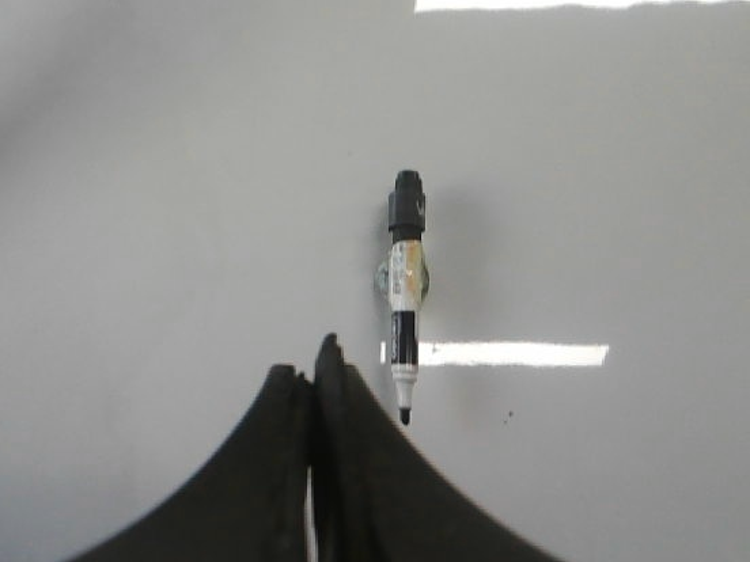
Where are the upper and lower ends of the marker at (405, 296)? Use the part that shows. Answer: (408, 171) and (403, 424)
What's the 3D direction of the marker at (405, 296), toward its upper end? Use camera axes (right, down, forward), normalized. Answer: (0.03, -0.99, 0.16)
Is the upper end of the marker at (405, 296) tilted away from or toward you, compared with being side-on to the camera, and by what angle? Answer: away from me by 8°
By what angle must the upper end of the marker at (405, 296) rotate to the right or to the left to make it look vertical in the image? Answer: turn it to the left by 1°
